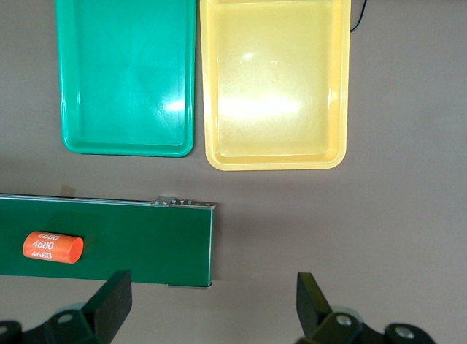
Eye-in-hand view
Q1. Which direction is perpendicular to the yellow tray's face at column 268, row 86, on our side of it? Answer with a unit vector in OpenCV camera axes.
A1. x=-0.02, y=0.12, z=-0.99

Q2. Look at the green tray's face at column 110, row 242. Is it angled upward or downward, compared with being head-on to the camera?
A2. Downward.

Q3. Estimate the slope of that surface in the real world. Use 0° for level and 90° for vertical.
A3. 0 degrees.

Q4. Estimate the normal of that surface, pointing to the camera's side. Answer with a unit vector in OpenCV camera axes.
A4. x=-0.03, y=0.12, z=-0.99

